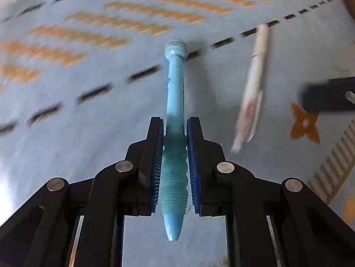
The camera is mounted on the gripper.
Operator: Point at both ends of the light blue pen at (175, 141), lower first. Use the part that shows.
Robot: (172, 241) and (177, 39)
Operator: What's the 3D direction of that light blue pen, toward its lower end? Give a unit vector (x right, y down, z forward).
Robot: [-0.01, 0.91, -0.42]
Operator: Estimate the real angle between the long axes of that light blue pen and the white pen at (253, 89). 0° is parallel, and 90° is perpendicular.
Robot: 20 degrees
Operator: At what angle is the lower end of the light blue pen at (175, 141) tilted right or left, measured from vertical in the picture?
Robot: 1 degree left
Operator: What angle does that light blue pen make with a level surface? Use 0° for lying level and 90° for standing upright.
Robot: 5 degrees
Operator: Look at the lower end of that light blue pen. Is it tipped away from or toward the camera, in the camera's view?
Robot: Toward
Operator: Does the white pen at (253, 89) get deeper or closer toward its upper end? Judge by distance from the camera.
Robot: Deeper
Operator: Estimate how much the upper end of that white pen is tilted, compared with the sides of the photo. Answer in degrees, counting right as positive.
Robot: 11
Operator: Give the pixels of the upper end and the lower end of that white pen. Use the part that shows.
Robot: (263, 24) and (239, 153)
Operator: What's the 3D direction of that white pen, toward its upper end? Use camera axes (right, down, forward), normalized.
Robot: [0.35, -0.87, 0.34]
